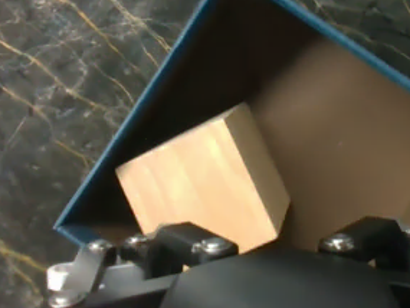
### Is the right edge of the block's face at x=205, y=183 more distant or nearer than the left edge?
nearer

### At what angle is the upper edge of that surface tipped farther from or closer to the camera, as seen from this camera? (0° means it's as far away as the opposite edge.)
closer by 14°

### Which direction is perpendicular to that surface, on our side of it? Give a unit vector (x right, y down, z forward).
x=-0.20, y=0.19, z=-0.96

